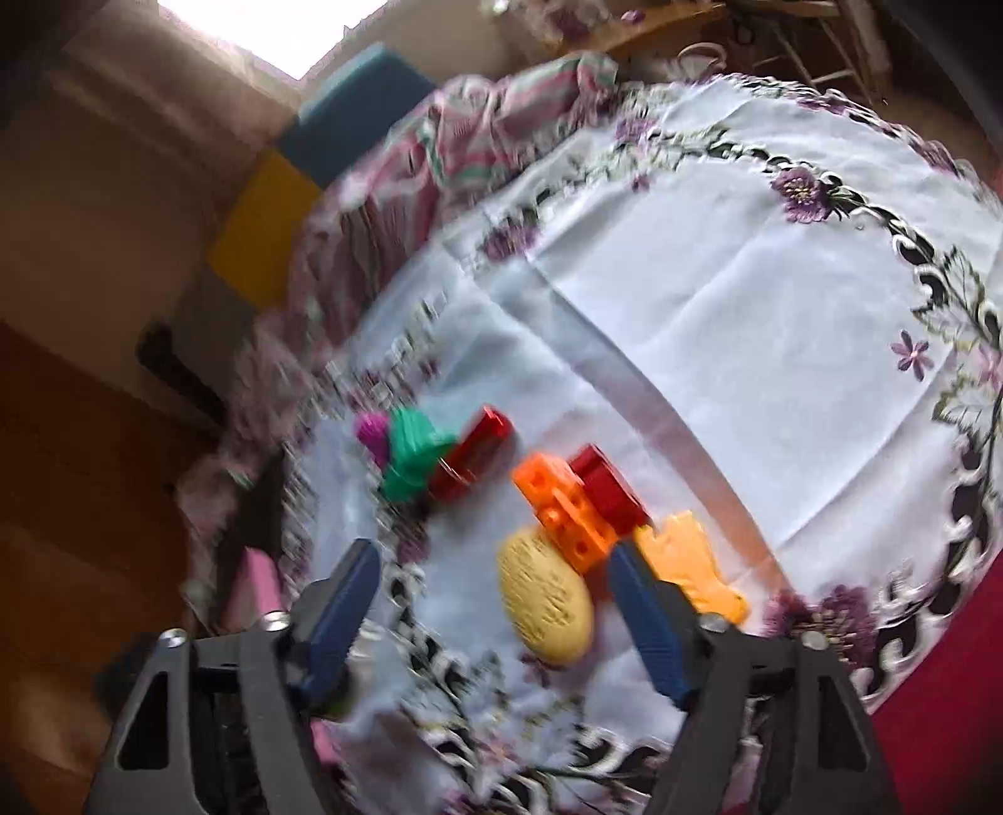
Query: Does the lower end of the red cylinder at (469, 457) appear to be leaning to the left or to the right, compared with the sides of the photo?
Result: To the left.
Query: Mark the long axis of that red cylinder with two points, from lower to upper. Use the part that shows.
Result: (435, 500) and (502, 414)
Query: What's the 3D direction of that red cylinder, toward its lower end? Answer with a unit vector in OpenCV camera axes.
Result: (-0.61, 0.79, 0.05)
